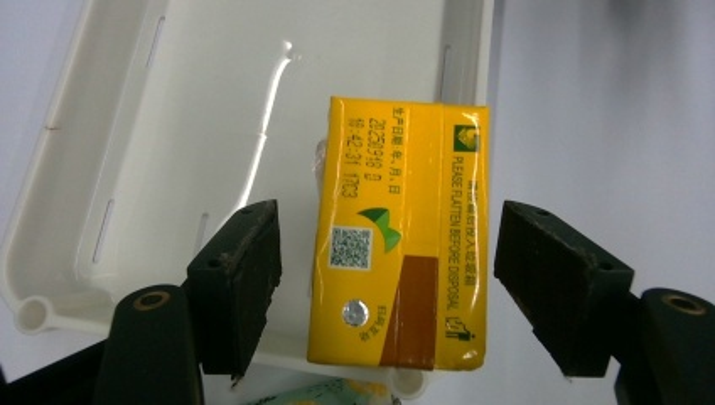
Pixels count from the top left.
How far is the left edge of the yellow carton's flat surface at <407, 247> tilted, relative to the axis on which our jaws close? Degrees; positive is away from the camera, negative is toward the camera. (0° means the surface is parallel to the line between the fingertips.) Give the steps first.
Normal (right, down, forward): (-0.03, -0.21, -0.98)
Line between the fingertips: (1.00, 0.00, 0.00)
Result: 2

